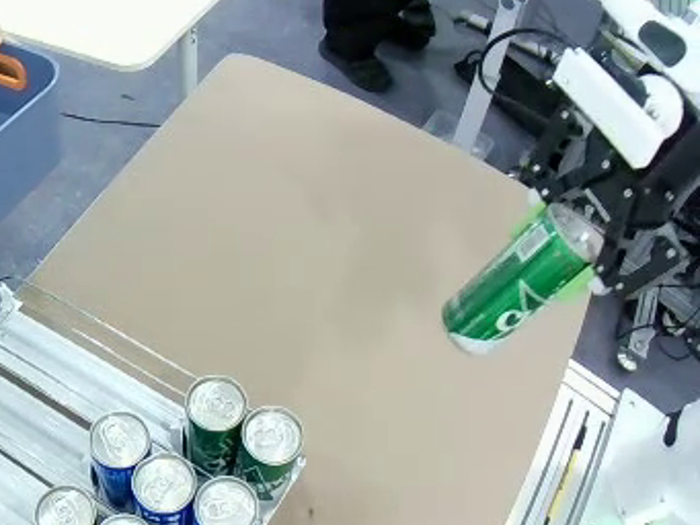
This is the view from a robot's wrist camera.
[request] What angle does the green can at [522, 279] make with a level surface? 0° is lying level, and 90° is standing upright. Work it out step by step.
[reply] Ends: right [586, 214]; left [455, 343]
Axis, left to right (right, down, forward): (0.55, -0.65, -0.53)
Up: (0.21, -0.59, -0.78)
Result: 65 degrees
